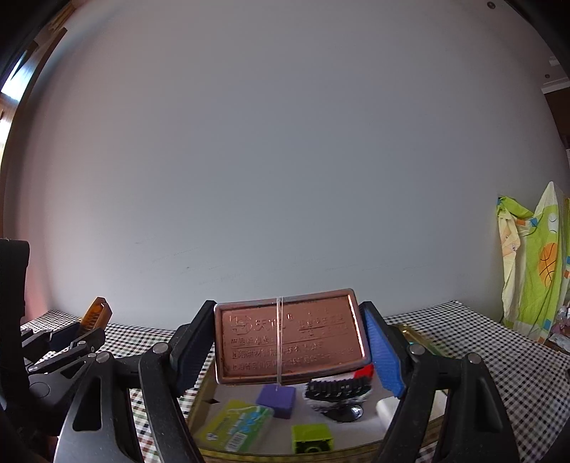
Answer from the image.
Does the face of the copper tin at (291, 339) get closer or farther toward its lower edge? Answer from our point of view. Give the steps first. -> Normal (right, down, forward): x=-0.02, y=-0.68, z=-0.73
Result: closer
